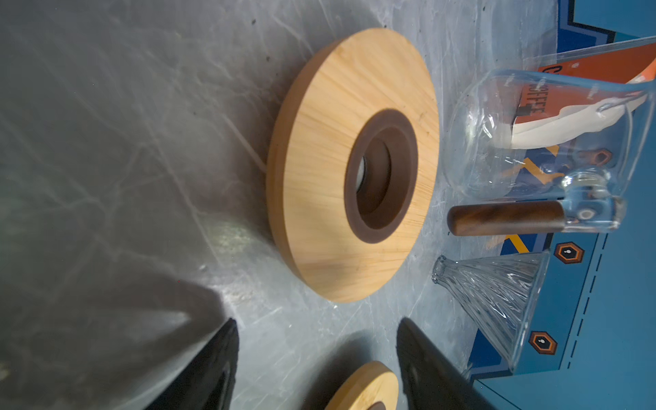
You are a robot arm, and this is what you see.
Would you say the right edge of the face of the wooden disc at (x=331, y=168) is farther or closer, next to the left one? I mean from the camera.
farther
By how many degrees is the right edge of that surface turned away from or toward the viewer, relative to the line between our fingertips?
away by 41°
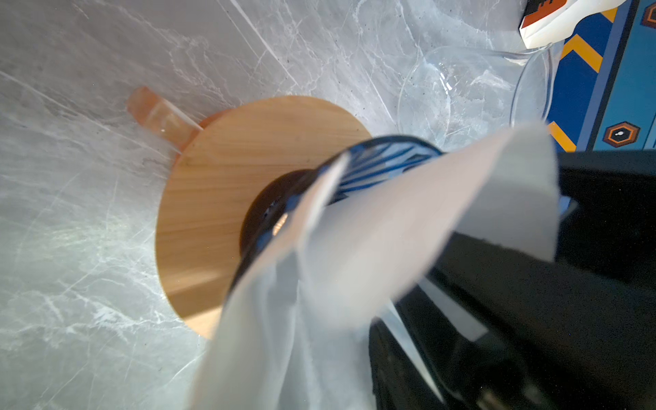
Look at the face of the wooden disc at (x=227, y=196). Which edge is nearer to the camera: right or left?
left
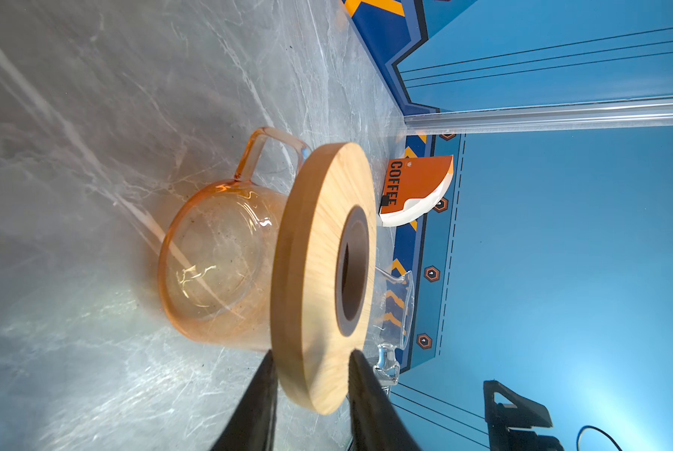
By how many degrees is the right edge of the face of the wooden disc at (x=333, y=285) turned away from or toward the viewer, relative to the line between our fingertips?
away by 63°
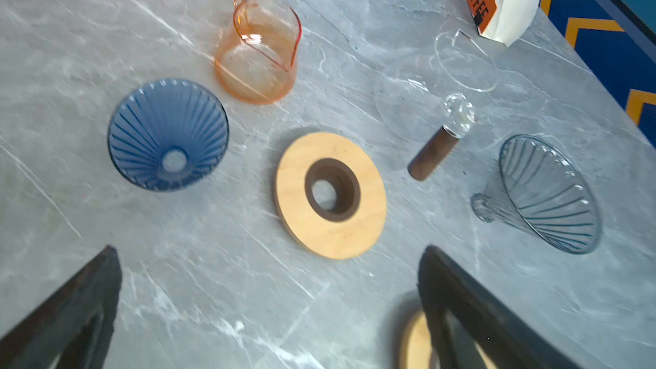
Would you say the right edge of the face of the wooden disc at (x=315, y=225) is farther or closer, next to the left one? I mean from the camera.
farther
